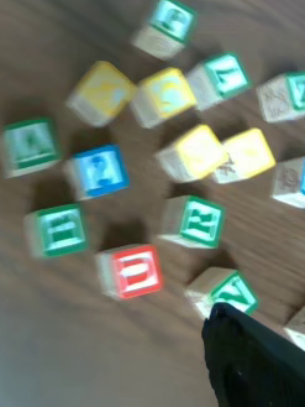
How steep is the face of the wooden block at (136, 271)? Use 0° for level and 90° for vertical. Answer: 3 degrees
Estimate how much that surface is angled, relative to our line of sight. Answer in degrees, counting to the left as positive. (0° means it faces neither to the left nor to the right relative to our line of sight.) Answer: -23
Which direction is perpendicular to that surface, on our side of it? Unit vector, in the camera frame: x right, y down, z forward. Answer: [0.43, -0.04, -0.90]
